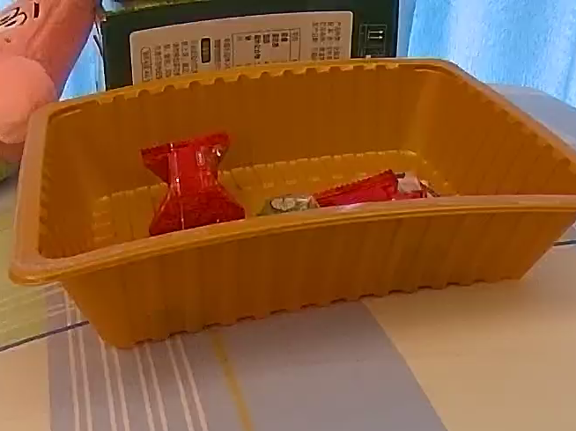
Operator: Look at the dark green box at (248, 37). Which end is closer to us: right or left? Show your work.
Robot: Ends: left (99, 53); right (397, 38)
Axis, right to left (right, down, forward): [-0.96, 0.09, -0.28]
Result: Left.
